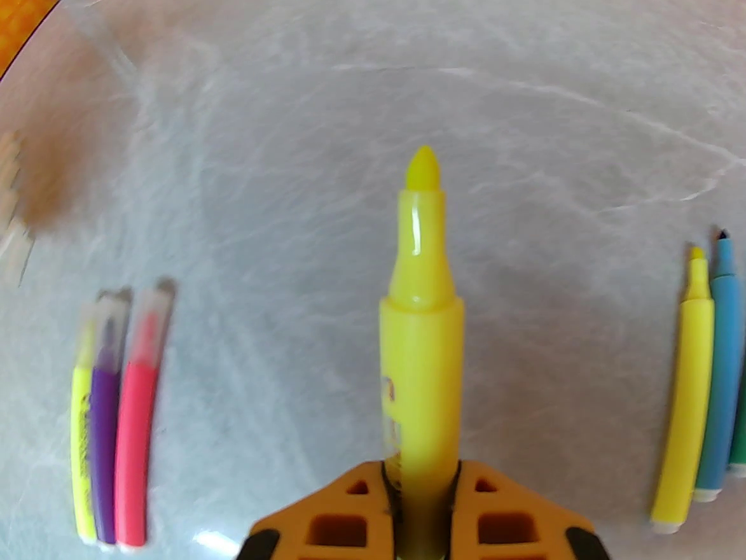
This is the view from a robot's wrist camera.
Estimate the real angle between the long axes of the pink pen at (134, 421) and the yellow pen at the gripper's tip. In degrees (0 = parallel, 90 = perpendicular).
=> 24°
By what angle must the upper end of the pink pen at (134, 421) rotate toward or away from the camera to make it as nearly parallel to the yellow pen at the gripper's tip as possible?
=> turn it 14° toward the camera
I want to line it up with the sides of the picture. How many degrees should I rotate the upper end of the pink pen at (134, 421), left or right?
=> turn it 6° left
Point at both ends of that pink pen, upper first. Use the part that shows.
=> (159, 290) and (129, 551)
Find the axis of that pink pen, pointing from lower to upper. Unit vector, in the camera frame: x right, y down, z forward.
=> x=0.13, y=-0.94, z=0.33
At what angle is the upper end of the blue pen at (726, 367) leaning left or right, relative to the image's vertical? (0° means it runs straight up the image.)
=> 3° right
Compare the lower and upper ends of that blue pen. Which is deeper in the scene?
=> upper
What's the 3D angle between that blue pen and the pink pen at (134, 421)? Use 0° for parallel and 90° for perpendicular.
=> 7°
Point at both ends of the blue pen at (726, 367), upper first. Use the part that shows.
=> (721, 230) and (707, 501)
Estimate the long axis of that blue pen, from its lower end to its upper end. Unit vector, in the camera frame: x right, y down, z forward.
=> x=0.24, y=-0.93, z=0.29
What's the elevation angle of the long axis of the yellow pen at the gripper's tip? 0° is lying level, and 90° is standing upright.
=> 20°
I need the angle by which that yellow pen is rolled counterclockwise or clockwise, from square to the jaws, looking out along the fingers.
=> 0°
